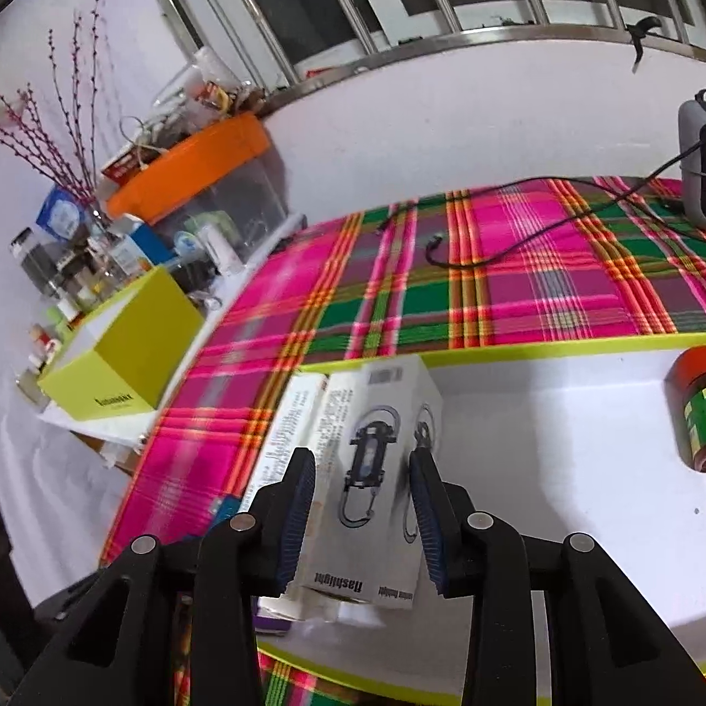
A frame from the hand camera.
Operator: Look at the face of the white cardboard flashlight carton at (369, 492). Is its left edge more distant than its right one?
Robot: Yes
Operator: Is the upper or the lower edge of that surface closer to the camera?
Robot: The lower edge
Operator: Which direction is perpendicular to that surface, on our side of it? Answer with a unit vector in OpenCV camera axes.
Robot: [-0.44, -0.65, -0.62]
